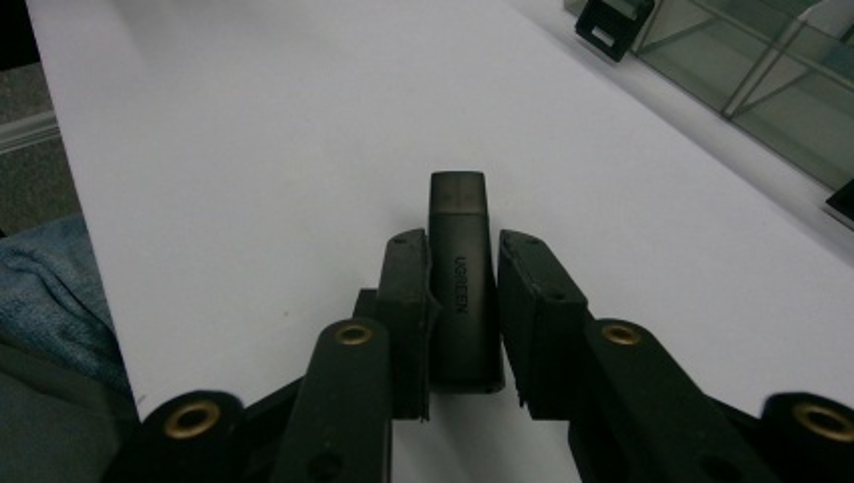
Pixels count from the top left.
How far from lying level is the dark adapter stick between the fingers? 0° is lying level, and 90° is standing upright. 6 degrees.
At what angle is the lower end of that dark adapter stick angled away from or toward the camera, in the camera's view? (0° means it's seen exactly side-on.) Toward the camera by 24 degrees.
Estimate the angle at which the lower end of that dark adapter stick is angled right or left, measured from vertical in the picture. Right by 3 degrees.
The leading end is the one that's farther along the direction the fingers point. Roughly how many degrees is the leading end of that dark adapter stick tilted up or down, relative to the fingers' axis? Up by 44 degrees.
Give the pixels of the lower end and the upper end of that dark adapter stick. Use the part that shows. (469, 392) and (457, 172)
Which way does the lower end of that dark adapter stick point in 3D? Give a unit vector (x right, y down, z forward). [0.01, 0.88, -0.47]
